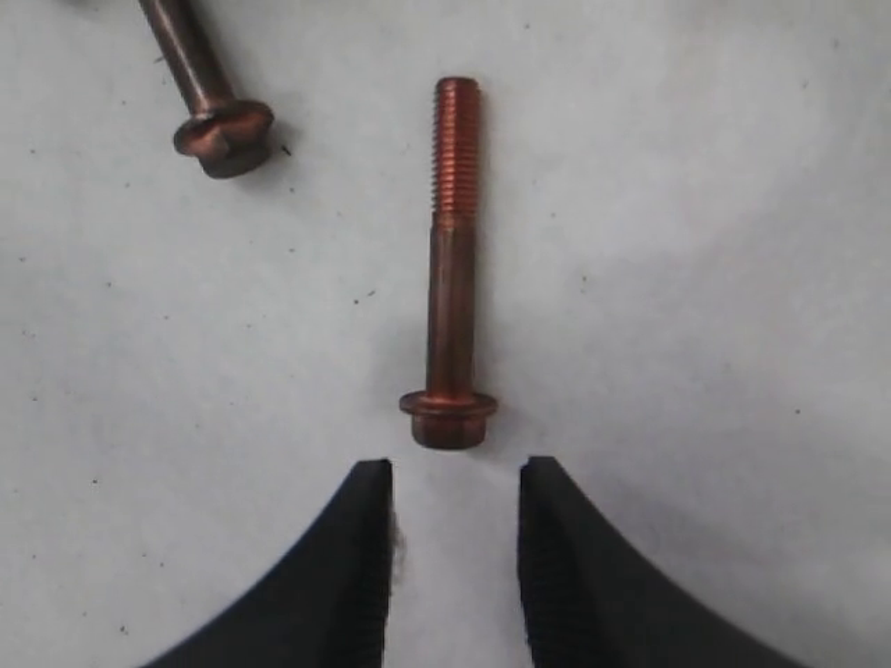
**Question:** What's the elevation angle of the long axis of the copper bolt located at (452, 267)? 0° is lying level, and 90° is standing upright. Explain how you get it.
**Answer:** Ends: lower (444, 449); upper (460, 78)
Axis, upper to lower (right, down, forward): [-0.04, 0.99, 0.13]
Up: [-0.14, 0.20, -0.97]
Result: 4 deg

